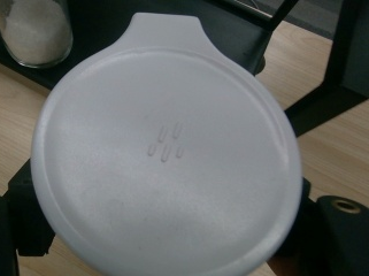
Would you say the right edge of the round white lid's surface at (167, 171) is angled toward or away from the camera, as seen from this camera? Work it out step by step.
Normal (right, down, forward): [0.23, -0.37, -0.90]
Result: away from the camera
